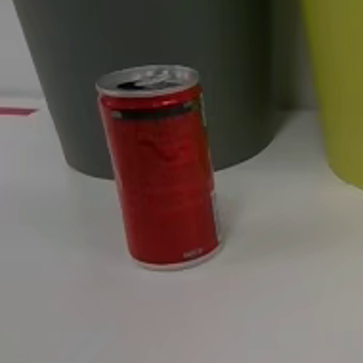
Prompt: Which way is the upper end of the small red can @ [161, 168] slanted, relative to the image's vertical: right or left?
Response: left

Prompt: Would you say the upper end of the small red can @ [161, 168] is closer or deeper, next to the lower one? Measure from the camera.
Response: closer

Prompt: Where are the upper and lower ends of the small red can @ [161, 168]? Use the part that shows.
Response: [147, 65] and [176, 268]

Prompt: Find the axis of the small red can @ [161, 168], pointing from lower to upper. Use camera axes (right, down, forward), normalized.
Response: x=-0.11, y=-0.92, z=-0.39

